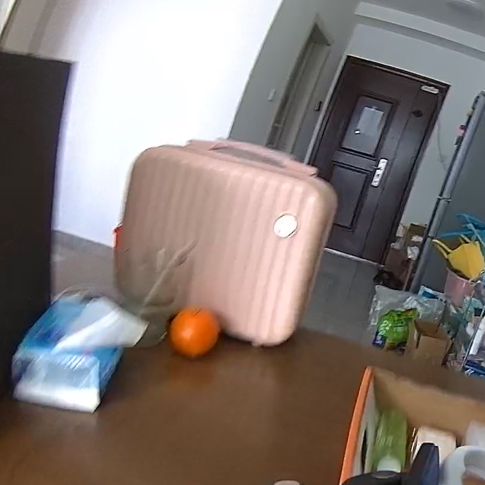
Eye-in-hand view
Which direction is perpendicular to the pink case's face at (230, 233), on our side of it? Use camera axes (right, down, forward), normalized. [-0.30, 0.16, -0.94]
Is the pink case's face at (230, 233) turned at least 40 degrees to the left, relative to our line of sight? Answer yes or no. No
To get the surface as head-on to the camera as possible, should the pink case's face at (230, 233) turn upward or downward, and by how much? Turn it 9 degrees up
